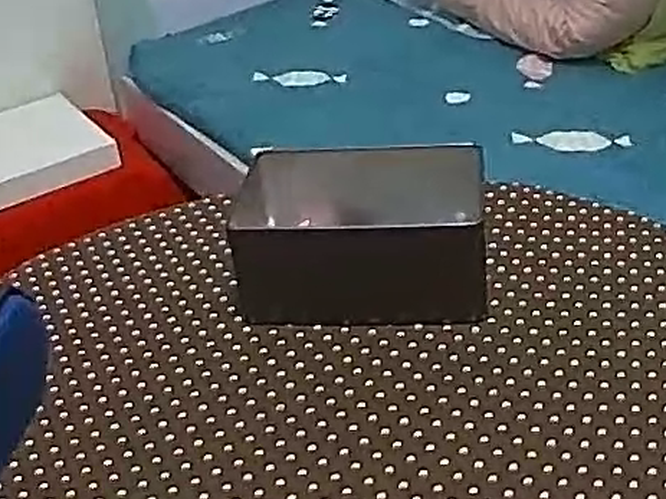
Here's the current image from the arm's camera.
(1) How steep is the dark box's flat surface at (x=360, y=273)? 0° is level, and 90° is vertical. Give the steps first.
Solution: Normal (right, down, forward): x=-0.13, y=0.57, z=-0.81
Up: x=-0.11, y=-0.83, z=-0.54
Result: 89°
